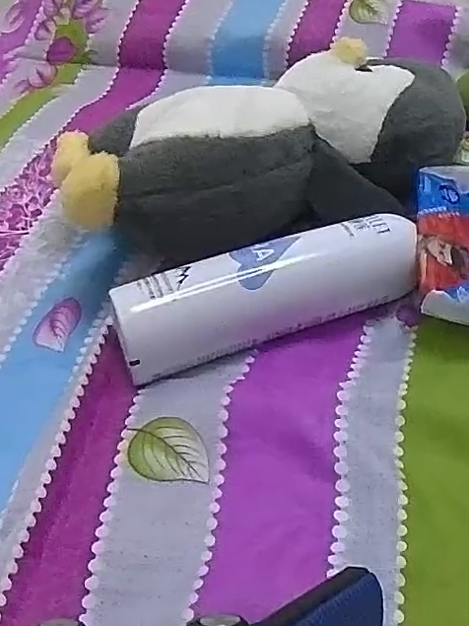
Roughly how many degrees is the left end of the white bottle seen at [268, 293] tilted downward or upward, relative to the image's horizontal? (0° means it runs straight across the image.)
17 degrees down.

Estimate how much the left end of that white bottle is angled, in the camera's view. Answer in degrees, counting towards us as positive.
17

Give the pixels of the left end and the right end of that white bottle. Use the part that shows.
[120, 342] and [420, 250]

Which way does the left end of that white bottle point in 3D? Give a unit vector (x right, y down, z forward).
[-0.93, 0.27, -0.23]

